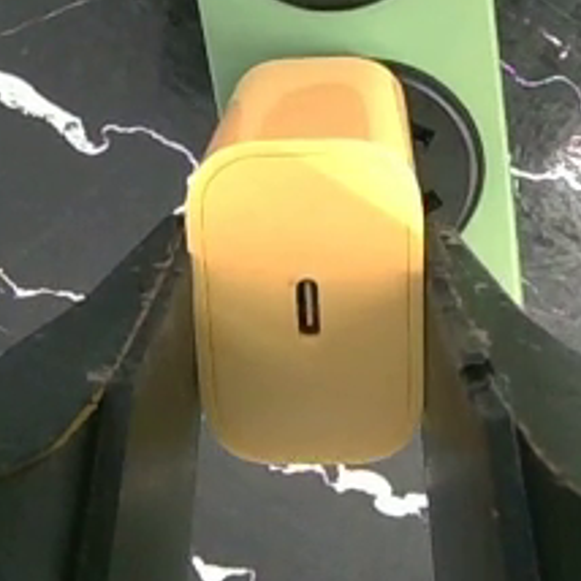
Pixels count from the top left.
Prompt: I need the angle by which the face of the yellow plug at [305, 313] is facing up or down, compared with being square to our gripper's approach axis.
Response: up by 31°

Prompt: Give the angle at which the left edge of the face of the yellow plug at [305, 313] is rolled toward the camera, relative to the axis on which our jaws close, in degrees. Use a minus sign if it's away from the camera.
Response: -4

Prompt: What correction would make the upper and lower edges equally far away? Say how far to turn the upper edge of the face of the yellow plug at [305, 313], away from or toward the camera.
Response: turn it away from the camera by 29°

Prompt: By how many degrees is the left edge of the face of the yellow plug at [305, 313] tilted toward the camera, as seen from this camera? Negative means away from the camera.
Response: -6

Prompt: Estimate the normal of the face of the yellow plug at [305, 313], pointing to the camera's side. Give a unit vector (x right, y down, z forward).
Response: (-0.11, 0.46, -0.88)

